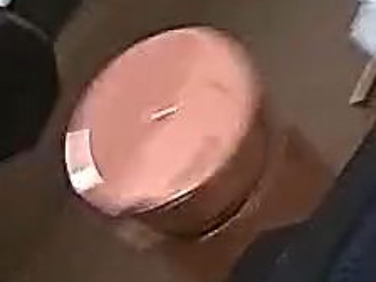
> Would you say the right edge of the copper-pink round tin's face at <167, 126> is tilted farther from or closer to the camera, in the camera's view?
Closer.
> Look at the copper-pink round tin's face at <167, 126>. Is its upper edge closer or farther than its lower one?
Farther.
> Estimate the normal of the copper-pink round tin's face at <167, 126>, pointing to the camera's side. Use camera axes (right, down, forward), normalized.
(-0.49, -0.46, -0.73)
